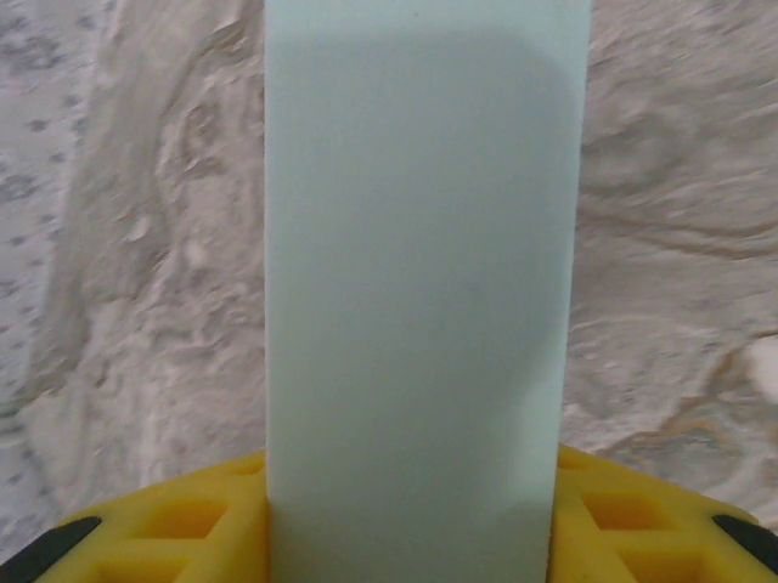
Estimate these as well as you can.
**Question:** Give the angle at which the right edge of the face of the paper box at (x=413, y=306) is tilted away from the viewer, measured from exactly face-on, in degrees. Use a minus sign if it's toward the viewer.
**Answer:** -5

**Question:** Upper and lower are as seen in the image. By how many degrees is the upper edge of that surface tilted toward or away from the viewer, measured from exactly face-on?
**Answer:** Toward the viewer by 7 deg.

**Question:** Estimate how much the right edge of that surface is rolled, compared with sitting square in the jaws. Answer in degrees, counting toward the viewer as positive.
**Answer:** 7

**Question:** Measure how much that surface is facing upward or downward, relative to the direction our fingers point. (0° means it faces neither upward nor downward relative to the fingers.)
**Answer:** Upward by 20 deg.

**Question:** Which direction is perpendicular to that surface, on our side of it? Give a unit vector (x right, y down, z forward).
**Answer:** x=-0.14, y=0.09, z=-0.99

